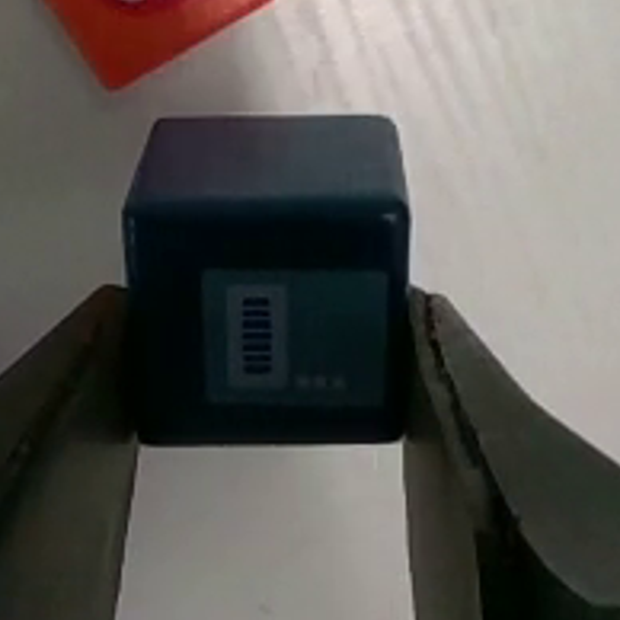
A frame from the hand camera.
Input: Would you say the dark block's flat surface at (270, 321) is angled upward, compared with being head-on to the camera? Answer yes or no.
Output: no
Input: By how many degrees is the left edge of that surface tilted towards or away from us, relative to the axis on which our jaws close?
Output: 2° towards us
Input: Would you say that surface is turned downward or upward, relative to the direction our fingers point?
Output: upward
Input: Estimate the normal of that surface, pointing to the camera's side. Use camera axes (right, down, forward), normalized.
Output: x=0.02, y=0.45, z=-0.89
